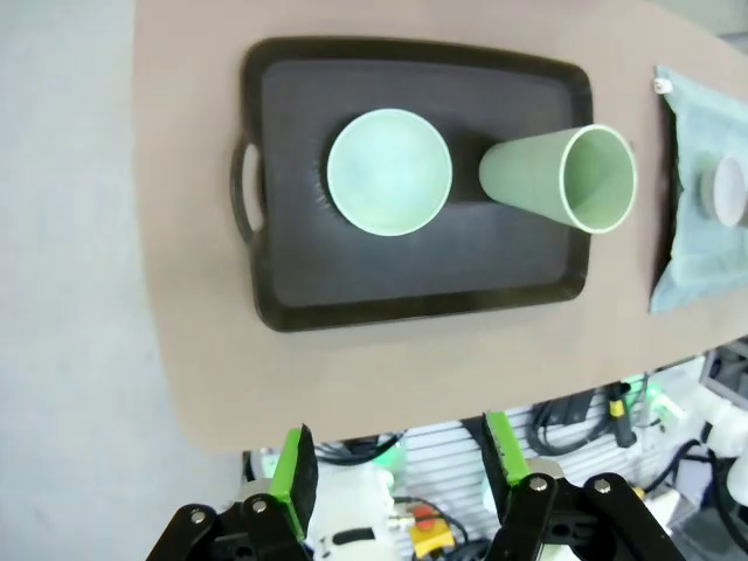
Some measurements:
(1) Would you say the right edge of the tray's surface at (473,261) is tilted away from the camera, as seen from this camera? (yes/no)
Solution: yes
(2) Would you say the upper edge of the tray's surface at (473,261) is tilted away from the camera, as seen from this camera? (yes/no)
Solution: no
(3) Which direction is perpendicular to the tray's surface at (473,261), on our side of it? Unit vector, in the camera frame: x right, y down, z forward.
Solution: [0.21, 0.25, -0.94]
